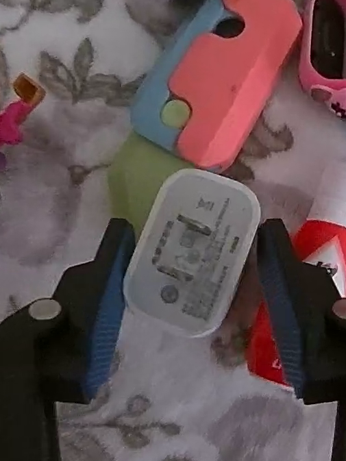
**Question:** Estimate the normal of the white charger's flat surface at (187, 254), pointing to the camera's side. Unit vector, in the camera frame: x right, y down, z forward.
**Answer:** (-0.20, -0.06, -0.98)

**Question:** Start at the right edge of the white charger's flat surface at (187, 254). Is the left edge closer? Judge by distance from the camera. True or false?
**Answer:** false

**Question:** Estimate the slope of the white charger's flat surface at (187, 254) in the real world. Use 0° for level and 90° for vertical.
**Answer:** 2 degrees

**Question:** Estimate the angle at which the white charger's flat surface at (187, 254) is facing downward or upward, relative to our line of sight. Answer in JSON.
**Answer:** {"direction": "none", "degrees": 0}

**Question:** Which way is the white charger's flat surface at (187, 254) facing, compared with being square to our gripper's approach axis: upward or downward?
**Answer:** up

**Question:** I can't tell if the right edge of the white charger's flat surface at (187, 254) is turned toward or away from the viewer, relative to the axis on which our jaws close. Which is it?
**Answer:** toward

